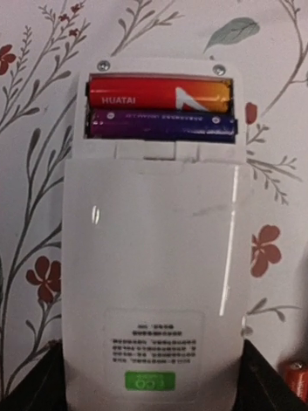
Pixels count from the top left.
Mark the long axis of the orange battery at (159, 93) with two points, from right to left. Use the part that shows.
(231, 96) and (87, 94)
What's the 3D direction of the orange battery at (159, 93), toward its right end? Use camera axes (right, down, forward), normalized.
x=1.00, y=0.00, z=0.03
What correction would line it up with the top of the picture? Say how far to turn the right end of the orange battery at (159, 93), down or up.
Turn it 1° up
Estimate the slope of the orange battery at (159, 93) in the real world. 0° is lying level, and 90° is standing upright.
2°
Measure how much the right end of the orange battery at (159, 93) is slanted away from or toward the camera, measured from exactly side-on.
2° away from the camera
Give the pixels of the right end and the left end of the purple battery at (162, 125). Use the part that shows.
(236, 131) and (88, 123)
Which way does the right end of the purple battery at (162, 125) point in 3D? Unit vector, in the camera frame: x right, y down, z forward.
x=1.00, y=0.06, z=-0.02
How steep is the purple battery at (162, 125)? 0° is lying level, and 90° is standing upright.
1°
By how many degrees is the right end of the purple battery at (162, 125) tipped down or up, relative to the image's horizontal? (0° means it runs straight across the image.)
3° down
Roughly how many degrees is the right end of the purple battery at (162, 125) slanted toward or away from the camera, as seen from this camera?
0°
